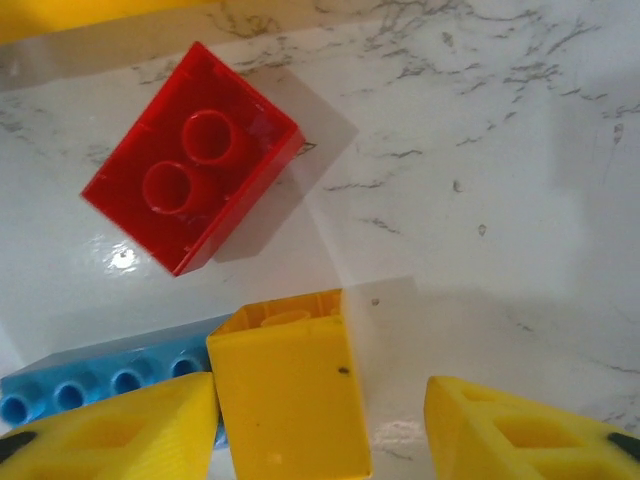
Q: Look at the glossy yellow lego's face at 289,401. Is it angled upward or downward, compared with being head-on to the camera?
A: down
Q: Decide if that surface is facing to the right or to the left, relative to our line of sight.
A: left
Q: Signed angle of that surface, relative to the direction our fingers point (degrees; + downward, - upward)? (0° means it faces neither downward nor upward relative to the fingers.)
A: -20
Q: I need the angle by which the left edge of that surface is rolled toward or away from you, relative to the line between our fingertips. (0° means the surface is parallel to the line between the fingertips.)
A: away by 4 degrees
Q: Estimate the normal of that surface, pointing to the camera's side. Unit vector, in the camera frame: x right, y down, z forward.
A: [-0.08, 0.07, -0.99]
